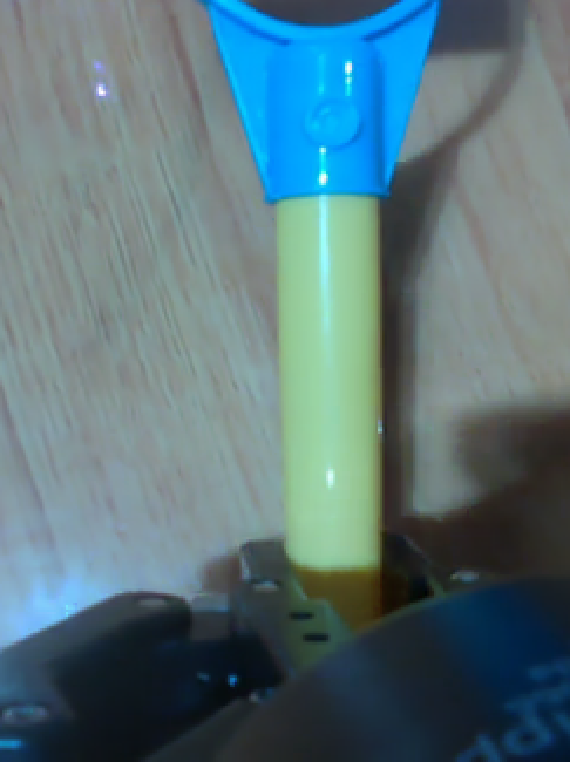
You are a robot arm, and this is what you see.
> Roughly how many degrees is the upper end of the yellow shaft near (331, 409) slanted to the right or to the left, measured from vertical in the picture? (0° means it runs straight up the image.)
0°.
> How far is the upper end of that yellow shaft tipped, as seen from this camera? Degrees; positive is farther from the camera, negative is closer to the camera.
-3
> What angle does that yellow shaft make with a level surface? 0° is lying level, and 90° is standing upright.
12°.
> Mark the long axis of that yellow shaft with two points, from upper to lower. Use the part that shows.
(330, 195) and (332, 628)
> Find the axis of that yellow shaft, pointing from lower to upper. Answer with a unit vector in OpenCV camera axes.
x=0.00, y=-1.00, z=-0.02
